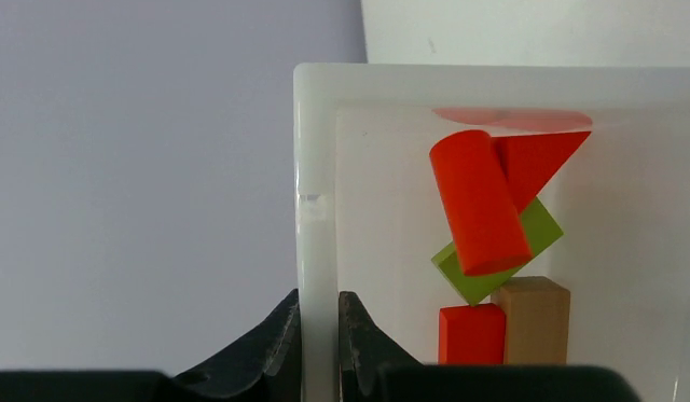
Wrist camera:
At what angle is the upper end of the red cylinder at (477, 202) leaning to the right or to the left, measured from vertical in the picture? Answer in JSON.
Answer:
{"direction": "left", "degrees": 17}
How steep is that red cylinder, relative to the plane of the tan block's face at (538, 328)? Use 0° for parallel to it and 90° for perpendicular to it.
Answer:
20 deg
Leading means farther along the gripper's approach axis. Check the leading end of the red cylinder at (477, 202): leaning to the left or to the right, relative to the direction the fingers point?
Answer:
left
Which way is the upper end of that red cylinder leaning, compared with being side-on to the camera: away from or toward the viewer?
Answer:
away
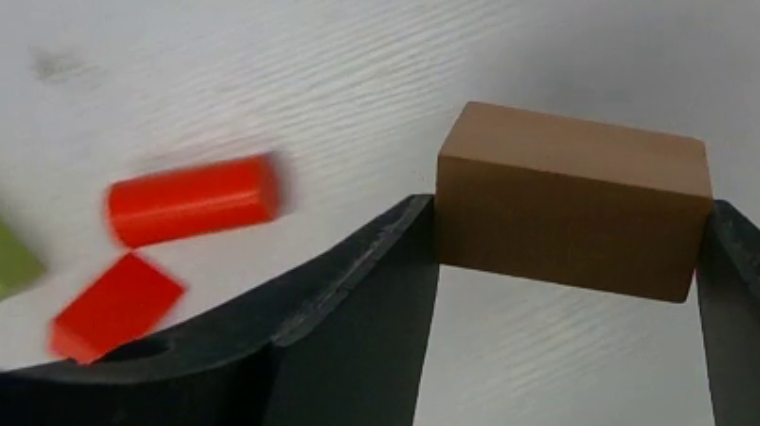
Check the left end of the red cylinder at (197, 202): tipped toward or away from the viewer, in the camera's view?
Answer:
away
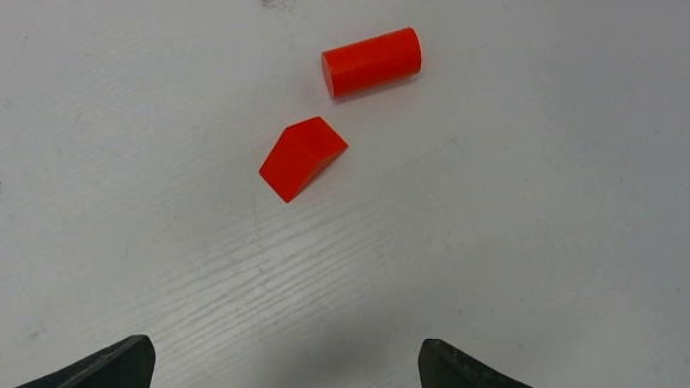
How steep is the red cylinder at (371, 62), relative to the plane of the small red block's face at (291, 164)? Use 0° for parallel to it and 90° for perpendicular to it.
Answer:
41 deg
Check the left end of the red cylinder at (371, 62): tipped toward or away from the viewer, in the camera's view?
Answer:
toward
